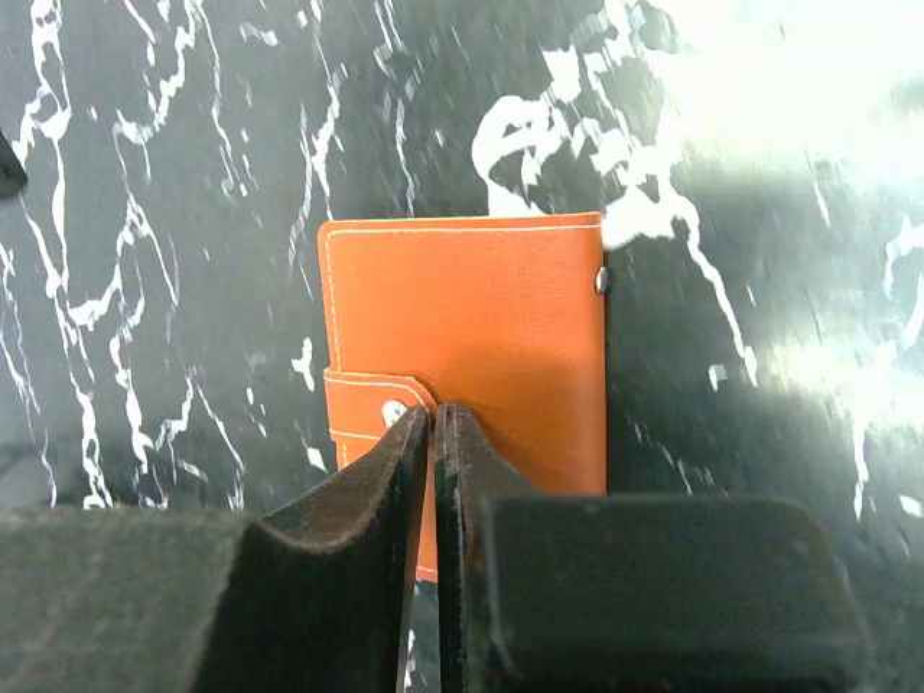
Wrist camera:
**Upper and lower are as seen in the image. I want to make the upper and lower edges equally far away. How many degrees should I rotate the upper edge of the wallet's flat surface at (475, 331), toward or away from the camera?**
turn it away from the camera by 15°

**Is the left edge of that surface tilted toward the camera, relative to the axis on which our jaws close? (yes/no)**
no

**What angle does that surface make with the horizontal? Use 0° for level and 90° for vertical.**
4°

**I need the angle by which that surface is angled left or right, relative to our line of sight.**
left by 21°

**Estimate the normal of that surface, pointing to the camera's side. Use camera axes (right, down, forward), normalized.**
(-0.37, 0.27, -0.89)

